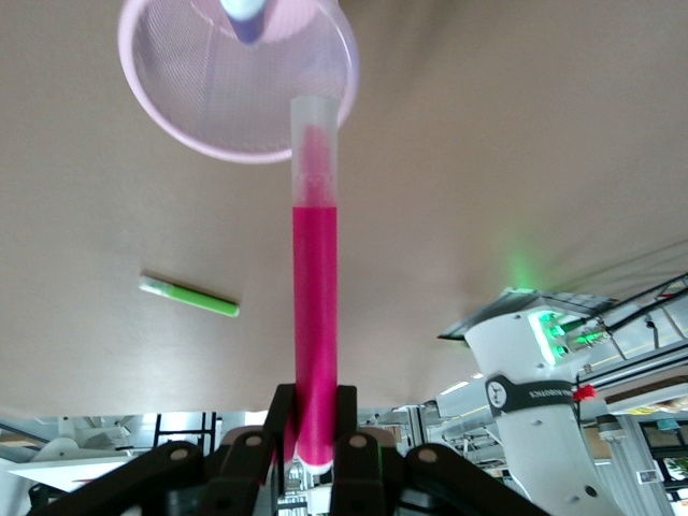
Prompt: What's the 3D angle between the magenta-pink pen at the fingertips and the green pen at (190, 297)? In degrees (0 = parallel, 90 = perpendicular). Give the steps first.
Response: Ends: upper (315, 96); lower (317, 473)
Axis, lower to upper (right, down, forward): [0.00, -0.99, -0.13]
Other ends: right (239, 312); left (139, 281)
Other axis, left to right: [0.70, 0.34, 0.63]
Result: 65°

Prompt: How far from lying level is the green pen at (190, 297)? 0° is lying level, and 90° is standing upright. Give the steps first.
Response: Ends: left (139, 281); right (239, 312)
Axis, right to left (right, down, forward): [-0.70, -0.34, -0.63]
Up: [0.09, 0.85, -0.51]
Result: 2°

